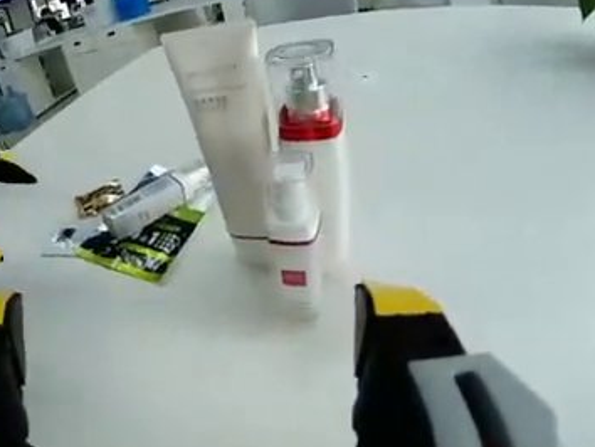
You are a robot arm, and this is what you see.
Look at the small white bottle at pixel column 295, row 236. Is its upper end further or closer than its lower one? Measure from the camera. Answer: closer
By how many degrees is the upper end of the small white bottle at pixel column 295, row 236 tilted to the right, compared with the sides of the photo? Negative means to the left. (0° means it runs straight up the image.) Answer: -6
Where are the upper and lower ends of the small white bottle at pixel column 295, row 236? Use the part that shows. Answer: column 284, row 152 and column 302, row 319
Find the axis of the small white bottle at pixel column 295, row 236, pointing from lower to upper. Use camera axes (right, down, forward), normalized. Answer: x=-0.10, y=-0.82, z=-0.56
